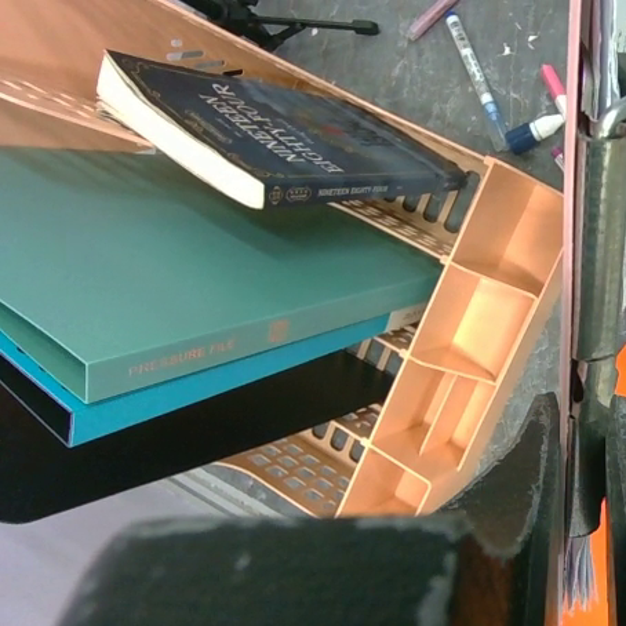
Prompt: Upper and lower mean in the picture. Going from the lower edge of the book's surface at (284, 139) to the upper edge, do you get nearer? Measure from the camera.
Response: no

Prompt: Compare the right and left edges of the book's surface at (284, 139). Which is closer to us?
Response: left

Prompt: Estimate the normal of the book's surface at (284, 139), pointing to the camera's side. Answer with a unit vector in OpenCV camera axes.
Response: [0.24, -0.79, -0.57]

